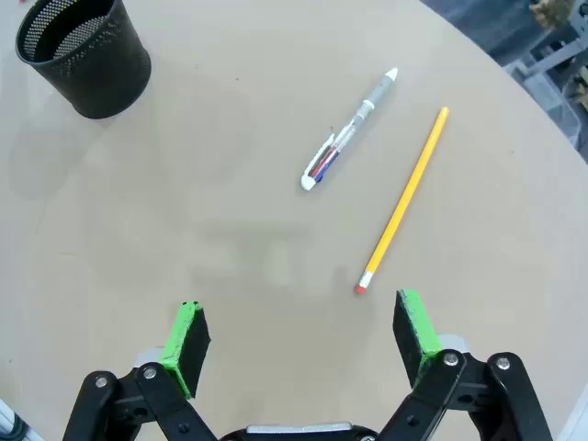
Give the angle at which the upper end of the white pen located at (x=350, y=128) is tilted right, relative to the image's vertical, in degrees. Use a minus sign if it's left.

40

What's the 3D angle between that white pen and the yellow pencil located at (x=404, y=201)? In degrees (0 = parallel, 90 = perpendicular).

9 deg

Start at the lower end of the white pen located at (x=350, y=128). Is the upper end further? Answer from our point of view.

yes

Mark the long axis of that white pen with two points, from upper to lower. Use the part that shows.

(x=398, y=70) and (x=301, y=186)

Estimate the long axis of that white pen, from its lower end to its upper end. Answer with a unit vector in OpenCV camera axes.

(0.62, -0.77, 0.13)

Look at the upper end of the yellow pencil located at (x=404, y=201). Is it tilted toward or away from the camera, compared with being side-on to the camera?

away

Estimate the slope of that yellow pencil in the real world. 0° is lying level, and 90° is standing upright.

1 deg

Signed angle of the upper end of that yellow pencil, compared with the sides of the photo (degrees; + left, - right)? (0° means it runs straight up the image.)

-25

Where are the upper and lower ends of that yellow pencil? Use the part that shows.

(x=446, y=107) and (x=357, y=293)

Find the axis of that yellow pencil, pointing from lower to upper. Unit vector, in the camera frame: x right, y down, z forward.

(0.50, -0.85, 0.18)

